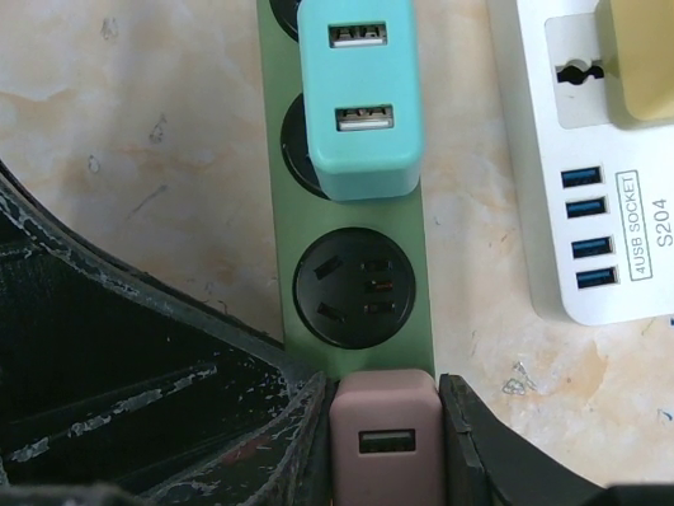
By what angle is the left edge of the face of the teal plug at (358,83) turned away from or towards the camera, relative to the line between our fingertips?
towards by 2 degrees
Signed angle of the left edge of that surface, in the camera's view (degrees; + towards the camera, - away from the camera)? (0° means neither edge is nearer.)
-2
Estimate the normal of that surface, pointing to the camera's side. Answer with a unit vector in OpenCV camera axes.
[-0.08, -0.07, -0.99]
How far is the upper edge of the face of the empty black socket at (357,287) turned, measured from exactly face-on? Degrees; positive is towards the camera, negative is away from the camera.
-1
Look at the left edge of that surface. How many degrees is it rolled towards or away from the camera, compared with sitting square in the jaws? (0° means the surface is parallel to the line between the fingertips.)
towards by 1 degree
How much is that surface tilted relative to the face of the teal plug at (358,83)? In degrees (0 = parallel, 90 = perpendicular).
1 degree
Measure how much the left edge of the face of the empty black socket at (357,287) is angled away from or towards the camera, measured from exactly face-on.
away by 4 degrees
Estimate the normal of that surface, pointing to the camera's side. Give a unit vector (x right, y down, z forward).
[-0.10, -0.08, -0.99]
